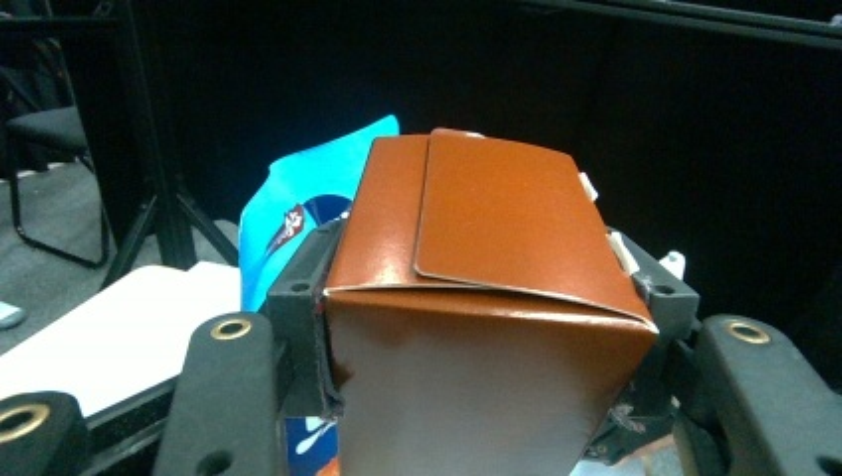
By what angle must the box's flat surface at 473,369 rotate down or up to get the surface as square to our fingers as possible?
Turn it up by 16 degrees

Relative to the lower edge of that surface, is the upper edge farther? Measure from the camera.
No

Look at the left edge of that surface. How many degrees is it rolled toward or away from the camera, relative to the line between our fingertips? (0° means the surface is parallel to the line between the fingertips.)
Away from the camera by 2 degrees

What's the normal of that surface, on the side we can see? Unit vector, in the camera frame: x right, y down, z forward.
x=-0.03, y=0.55, z=-0.84

